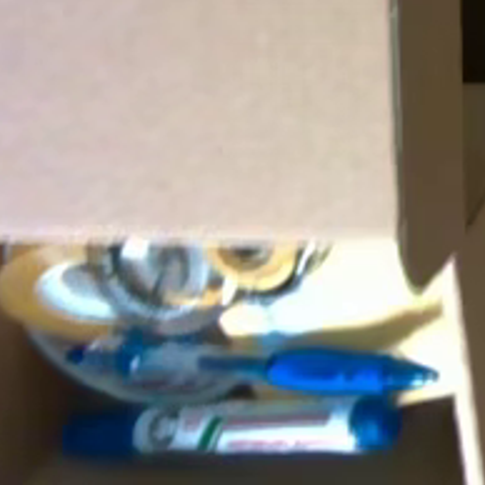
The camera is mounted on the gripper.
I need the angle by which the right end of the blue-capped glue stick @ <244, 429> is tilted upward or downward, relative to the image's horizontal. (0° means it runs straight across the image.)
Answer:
Up by 2 degrees.
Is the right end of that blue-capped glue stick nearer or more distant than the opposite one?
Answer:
Nearer.
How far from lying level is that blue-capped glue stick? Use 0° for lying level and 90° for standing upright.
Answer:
8 degrees.
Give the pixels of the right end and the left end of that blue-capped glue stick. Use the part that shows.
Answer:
<399, 424> and <62, 436>
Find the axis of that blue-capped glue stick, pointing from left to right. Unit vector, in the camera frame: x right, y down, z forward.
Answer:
x=0.70, y=-0.04, z=-0.72
